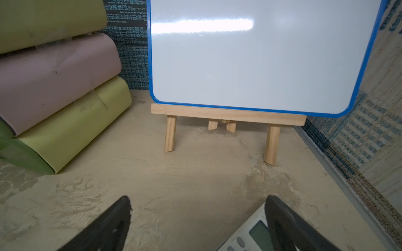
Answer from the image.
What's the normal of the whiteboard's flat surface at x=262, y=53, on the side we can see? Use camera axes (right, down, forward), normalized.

x=-0.07, y=0.28, z=-0.96

